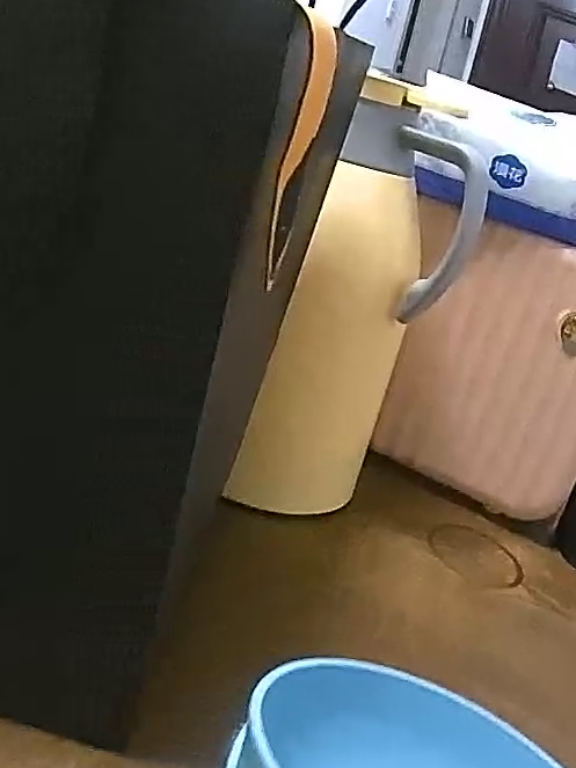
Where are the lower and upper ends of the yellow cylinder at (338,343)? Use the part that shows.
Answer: (287,519) and (384,169)
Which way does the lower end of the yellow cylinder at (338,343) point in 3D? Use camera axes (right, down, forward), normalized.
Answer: (-0.24, 0.90, 0.35)
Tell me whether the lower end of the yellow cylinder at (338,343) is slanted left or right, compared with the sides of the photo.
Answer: Left.
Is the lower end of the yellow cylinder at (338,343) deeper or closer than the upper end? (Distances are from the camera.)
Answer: Deeper.
